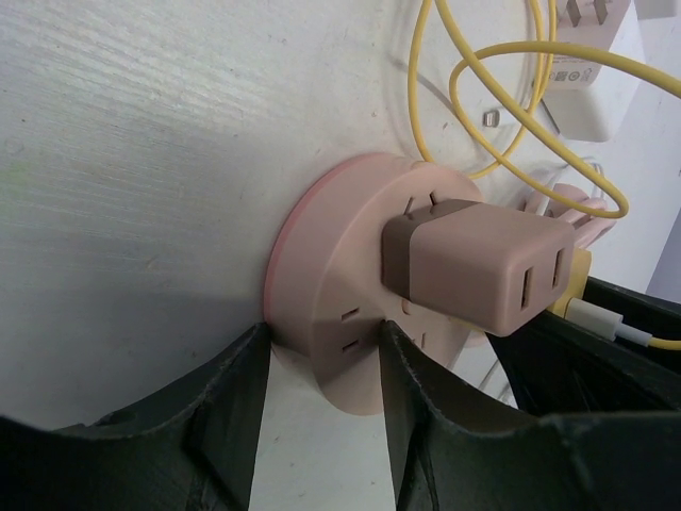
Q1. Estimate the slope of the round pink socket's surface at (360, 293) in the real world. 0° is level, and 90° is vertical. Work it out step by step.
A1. Normal (right, down, forward): [0.62, 0.32, -0.72]
Up: [0.63, 0.29, -0.72]
Result: 2°

